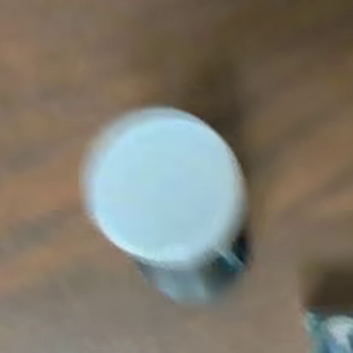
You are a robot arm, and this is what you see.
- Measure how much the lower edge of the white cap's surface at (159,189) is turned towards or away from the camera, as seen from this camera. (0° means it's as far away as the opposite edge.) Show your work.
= Normal (right, down, forward): [-0.08, -0.13, -0.99]
Result: 6° towards the camera.
